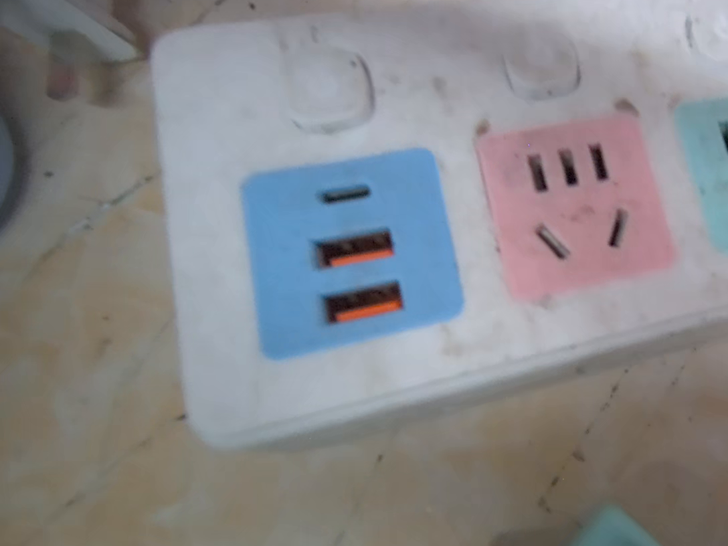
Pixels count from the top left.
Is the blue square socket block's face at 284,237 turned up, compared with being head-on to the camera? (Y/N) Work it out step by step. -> Normal (right, down, forward): x=-0.39, y=-0.32, z=-0.86
Result: Y
